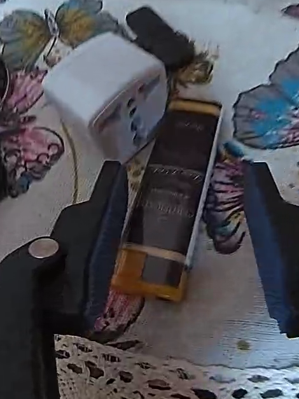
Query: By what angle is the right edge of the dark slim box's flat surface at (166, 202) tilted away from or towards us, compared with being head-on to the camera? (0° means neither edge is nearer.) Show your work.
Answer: Normal (right, down, forward): [-0.12, -0.33, -0.93]
Result: 5 degrees towards
